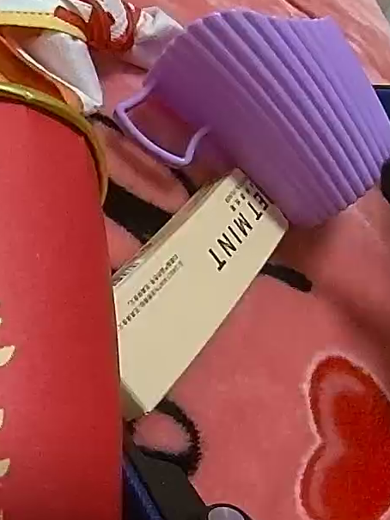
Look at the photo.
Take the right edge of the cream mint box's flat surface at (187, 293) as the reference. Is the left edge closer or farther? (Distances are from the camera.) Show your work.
Normal (right, down, forward): (0.58, -0.41, -0.70)
Result: Closer
